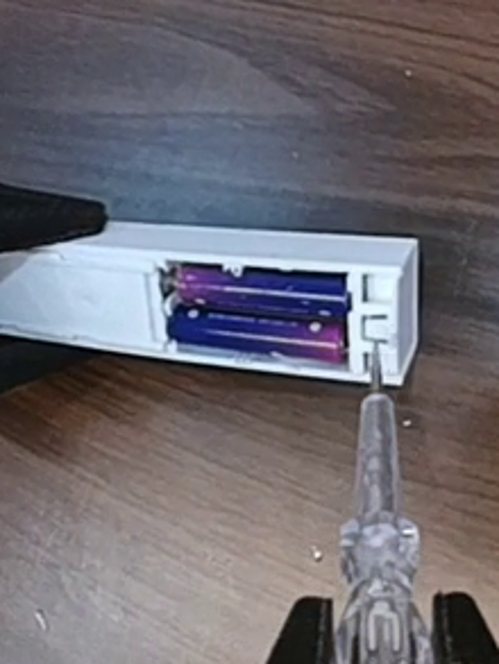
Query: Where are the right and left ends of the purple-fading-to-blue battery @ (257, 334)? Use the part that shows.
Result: (347, 343) and (167, 324)
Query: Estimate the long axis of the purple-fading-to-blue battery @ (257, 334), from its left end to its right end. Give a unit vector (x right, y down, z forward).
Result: x=0.93, y=0.09, z=-0.35
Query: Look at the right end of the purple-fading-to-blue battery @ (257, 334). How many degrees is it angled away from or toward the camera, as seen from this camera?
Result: toward by 20°
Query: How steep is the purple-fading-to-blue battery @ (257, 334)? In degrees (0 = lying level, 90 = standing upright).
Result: 6°
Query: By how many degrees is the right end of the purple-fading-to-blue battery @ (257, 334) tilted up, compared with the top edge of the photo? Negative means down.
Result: -6
